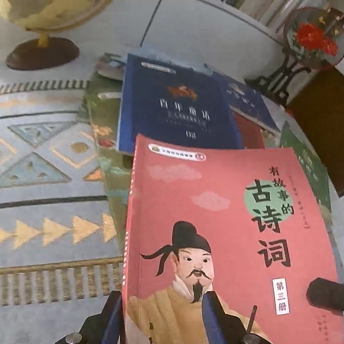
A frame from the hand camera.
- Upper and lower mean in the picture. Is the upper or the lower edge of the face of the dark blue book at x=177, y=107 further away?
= Upper
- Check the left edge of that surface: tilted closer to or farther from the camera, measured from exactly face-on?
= Closer
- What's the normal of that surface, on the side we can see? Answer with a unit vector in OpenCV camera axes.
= x=0.39, y=-0.54, z=-0.75
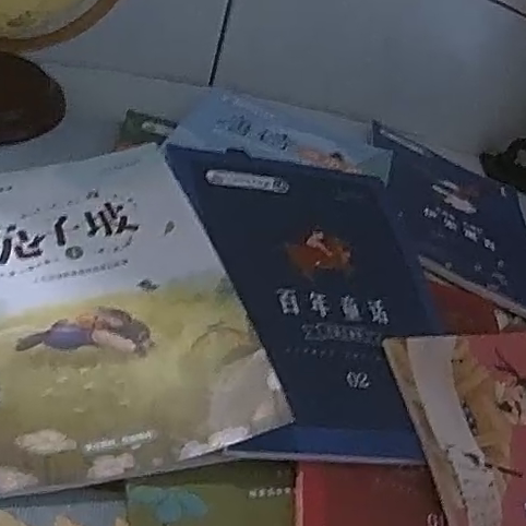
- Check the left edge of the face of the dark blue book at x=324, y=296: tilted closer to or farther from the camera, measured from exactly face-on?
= Closer
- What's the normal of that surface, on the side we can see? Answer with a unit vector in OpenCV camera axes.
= x=0.32, y=-0.68, z=-0.66
